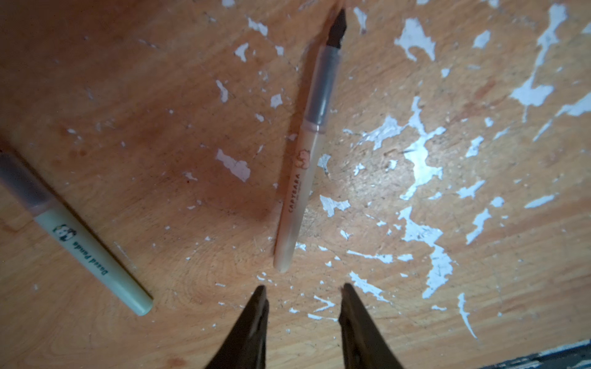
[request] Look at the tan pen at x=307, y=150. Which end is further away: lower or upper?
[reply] lower
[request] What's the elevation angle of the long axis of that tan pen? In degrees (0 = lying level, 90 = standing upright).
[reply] 1°
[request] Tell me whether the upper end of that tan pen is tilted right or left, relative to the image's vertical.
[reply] right
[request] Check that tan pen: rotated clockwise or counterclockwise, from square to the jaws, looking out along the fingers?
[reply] clockwise
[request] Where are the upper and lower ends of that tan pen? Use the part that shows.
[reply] x=341, y=8 and x=279, y=271
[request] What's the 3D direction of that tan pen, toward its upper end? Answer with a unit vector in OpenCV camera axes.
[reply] x=0.21, y=-0.89, z=-0.40
